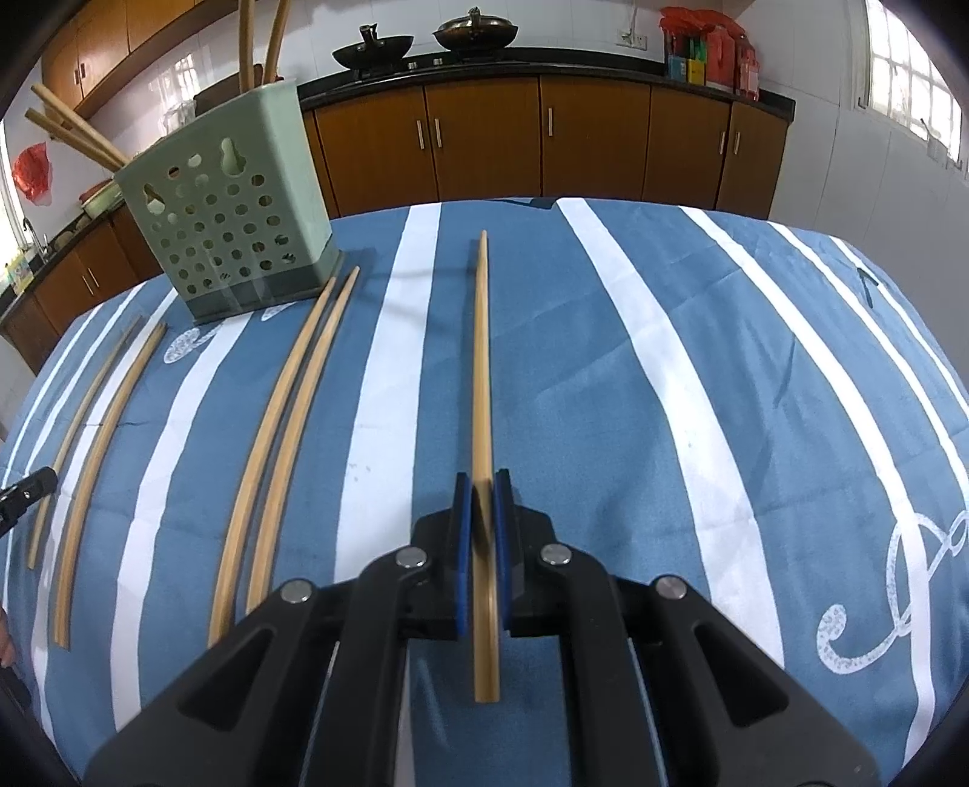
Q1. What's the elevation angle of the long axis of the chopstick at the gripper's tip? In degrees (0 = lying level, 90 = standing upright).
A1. 0°

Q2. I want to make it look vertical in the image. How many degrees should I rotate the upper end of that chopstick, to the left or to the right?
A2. Turn it right by 1°

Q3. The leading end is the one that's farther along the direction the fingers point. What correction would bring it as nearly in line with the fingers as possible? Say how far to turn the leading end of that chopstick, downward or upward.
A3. Turn it down by 36°

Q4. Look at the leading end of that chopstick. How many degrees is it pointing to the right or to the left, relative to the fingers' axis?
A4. Left by 1°

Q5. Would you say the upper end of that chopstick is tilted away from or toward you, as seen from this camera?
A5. Away

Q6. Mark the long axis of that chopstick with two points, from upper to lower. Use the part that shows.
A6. (480, 230) and (486, 702)

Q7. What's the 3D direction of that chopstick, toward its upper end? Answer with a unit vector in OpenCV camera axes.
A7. [-0.01, -0.77, 0.64]

